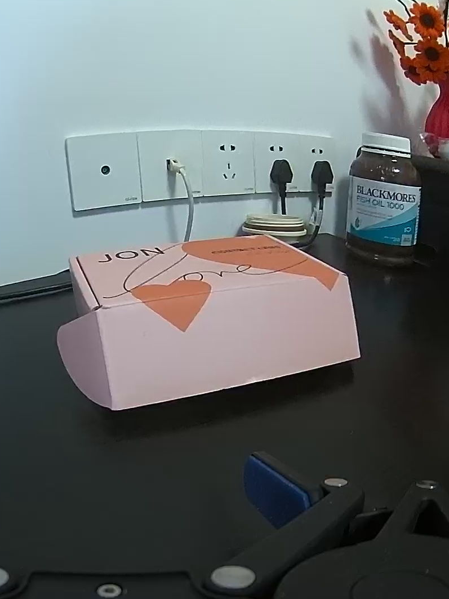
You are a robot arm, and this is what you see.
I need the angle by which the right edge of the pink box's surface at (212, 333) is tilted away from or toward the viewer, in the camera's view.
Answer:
21 deg away from the viewer
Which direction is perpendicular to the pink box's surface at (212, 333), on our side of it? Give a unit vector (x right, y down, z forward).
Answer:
[0.39, -0.12, -0.91]
